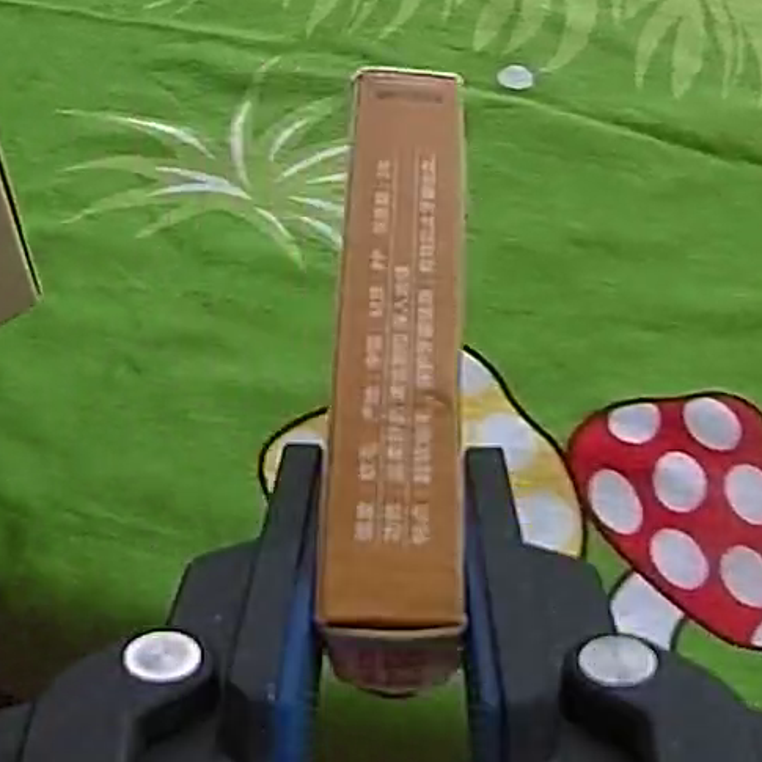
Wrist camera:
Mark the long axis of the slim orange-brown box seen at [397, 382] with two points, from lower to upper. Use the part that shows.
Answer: [380, 693] and [413, 69]
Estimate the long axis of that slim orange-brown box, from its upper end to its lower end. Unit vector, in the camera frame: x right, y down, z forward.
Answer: (-0.05, 0.88, -0.48)
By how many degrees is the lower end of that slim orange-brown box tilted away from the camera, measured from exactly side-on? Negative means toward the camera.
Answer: -32
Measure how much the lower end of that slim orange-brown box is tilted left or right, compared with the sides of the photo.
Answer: 3 deg left
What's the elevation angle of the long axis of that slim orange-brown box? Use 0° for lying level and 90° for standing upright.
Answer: 4 deg
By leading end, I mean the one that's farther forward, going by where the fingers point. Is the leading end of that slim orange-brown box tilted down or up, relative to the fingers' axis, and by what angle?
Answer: 37 deg up
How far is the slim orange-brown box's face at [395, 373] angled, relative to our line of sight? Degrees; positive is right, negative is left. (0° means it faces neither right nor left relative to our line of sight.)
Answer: 2
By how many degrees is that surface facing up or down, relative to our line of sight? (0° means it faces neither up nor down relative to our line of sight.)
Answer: 29 deg up
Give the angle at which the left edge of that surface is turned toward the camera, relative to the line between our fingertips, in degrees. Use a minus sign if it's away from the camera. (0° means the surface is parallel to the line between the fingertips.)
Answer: 2
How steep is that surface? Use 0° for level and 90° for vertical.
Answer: 4 deg
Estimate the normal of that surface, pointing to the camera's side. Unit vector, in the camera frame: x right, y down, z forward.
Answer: (0.02, -0.48, -0.88)
